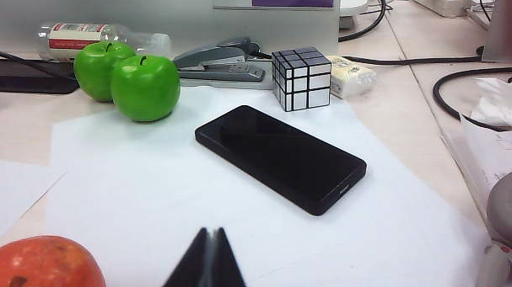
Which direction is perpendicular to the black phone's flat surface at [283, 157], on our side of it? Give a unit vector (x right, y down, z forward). (-0.05, -0.81, -0.59)
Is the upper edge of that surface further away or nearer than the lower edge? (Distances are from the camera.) Further away
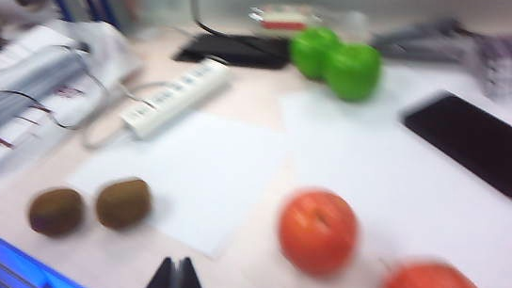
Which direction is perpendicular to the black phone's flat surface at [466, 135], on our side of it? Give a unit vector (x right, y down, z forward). (-0.22, -0.73, -0.65)
